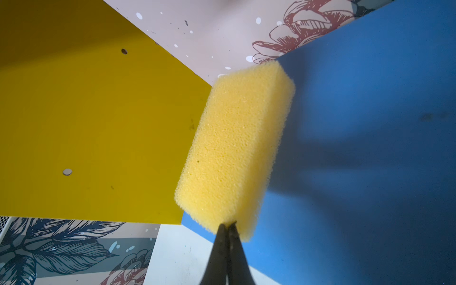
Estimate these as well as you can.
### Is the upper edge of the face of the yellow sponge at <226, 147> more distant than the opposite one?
Yes.

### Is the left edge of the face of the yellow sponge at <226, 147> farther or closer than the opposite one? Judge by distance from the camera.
Farther.

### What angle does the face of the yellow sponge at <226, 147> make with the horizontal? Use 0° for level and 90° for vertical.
8°.

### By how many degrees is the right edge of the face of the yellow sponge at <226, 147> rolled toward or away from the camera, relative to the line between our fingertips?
Toward the camera by 37°.

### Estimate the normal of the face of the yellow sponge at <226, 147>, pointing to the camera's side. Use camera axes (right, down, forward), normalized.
[-0.59, -0.33, -0.74]

